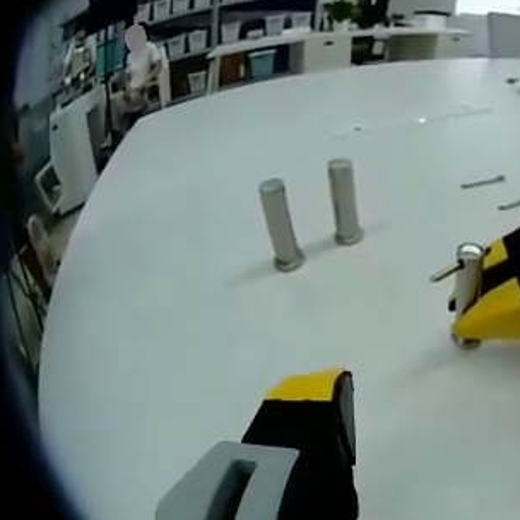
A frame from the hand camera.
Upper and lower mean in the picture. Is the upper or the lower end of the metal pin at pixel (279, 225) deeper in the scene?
Lower

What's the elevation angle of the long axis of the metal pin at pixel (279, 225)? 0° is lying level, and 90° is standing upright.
88 degrees

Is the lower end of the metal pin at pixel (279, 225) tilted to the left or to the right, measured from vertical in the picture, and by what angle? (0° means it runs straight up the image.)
13 degrees right

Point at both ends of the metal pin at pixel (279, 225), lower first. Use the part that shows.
(291, 270) and (270, 179)

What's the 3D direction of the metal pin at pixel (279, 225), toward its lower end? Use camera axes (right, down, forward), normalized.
x=0.28, y=0.80, z=0.53

